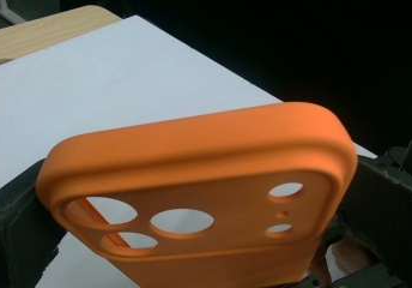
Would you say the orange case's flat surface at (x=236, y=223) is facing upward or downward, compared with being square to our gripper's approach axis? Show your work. Normal (right, down, forward): (0.08, 0.72, -0.69)
Fingers: (-0.08, -0.30, 0.95)
Result: down
